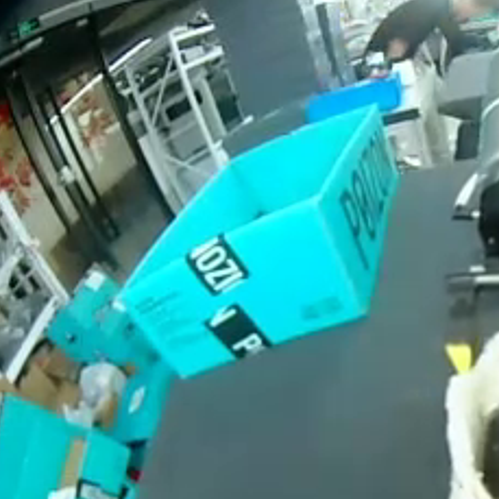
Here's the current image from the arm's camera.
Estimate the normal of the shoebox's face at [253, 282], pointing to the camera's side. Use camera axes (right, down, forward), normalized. x=-0.26, y=0.51, z=-0.82
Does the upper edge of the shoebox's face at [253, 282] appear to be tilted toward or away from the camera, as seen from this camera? Toward the camera.
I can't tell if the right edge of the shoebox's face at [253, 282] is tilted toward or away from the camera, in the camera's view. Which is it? Toward the camera.
